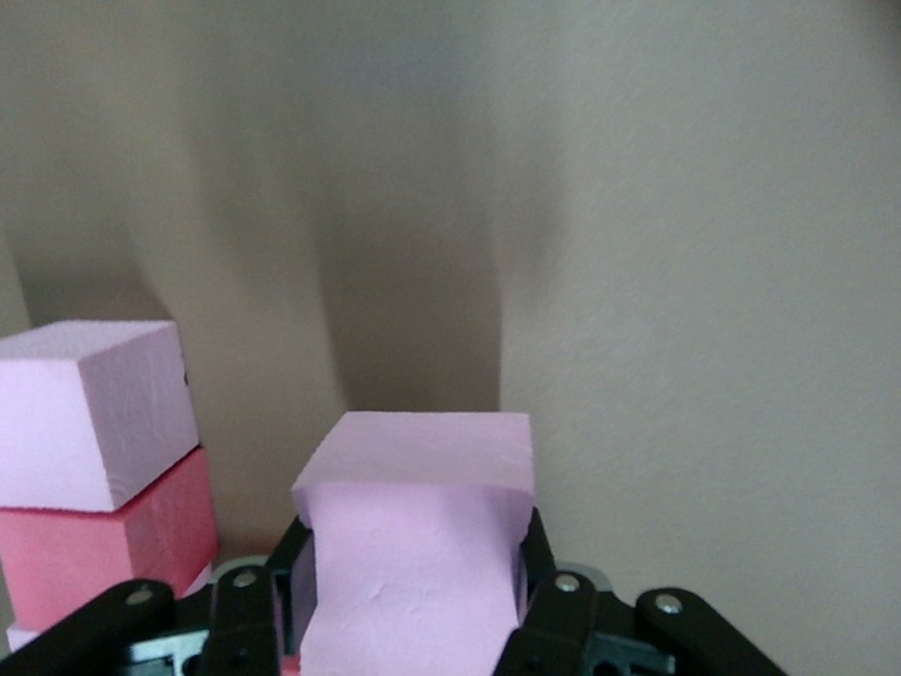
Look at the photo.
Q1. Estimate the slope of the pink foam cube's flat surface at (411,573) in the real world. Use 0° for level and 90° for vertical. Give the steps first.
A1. Normal (right, down, forward): [-0.06, 0.14, -0.99]
Up: [-0.12, 0.27, -0.95]
Result: 9 degrees.

